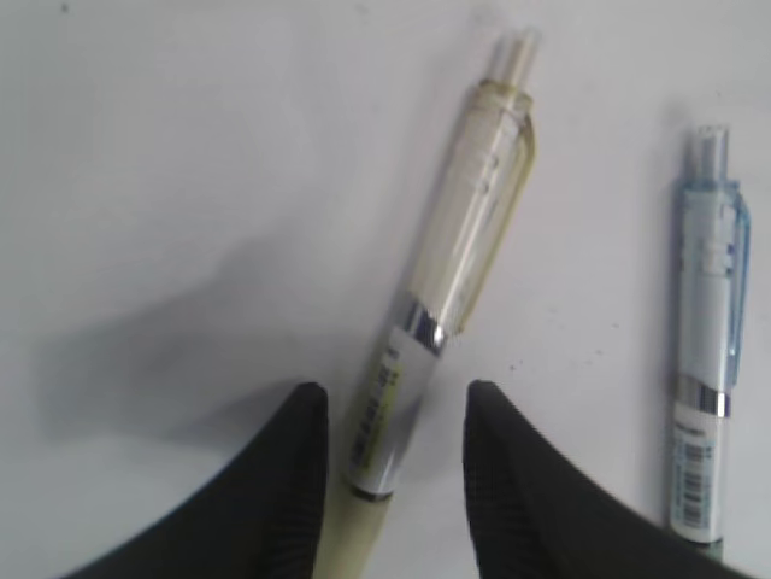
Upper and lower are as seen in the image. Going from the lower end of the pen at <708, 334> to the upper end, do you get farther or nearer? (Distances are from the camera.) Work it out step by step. Ends: upper <722, 125>; lower <693, 552>
Axis, lower to upper (right, down, forward): (-0.06, -0.96, -0.26)
Result: nearer
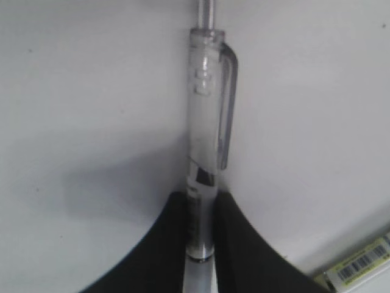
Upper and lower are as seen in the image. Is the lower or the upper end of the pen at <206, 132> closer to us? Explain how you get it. Ends: upper <216, 0>; lower <197, 261>
Axis, lower to upper (right, down, forward): (0.06, -0.94, -0.34)
Result: the upper end
